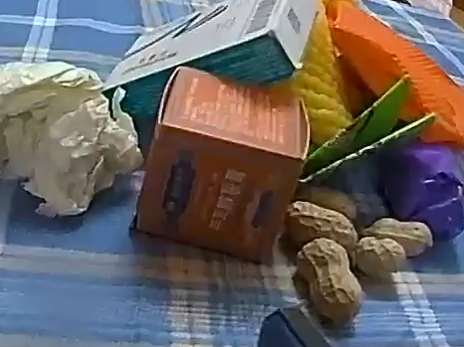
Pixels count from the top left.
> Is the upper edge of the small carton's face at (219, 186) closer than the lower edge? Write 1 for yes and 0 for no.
1
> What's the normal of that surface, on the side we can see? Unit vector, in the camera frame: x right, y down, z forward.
(-0.04, 0.52, -0.85)
